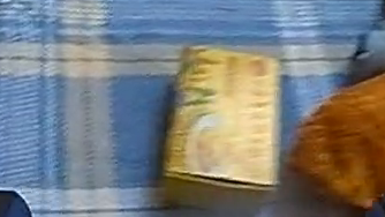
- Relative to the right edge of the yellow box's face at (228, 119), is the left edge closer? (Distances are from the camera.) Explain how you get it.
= Normal (right, down, forward): [0.15, -0.55, -0.82]
Result: Yep
